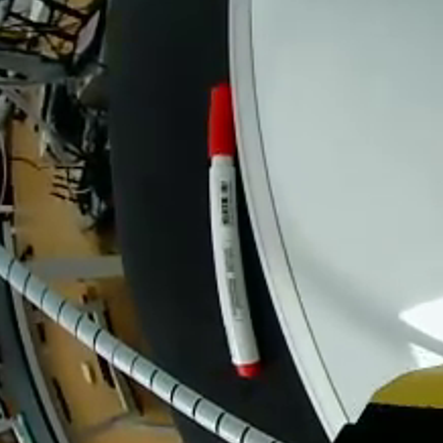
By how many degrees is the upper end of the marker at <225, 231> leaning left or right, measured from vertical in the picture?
left by 5 deg
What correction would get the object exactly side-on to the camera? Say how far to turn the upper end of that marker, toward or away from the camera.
turn it toward the camera by 2 deg
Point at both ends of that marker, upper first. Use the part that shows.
<226, 84> and <249, 377>
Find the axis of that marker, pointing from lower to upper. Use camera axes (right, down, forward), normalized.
[-0.06, -1.00, 0.05]
